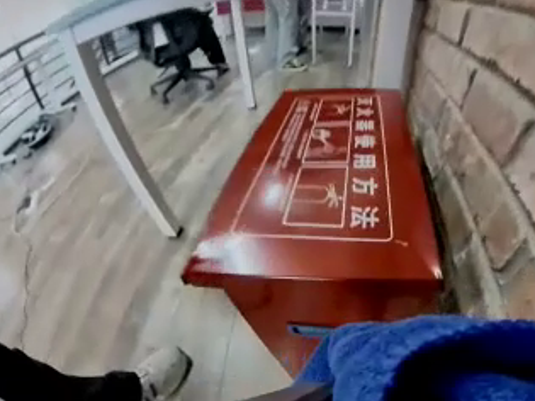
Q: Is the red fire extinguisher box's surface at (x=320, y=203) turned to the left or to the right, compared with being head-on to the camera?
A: Left.
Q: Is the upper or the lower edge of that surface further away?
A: Upper.
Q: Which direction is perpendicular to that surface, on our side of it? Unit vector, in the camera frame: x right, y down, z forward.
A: [-0.24, -0.75, -0.62]
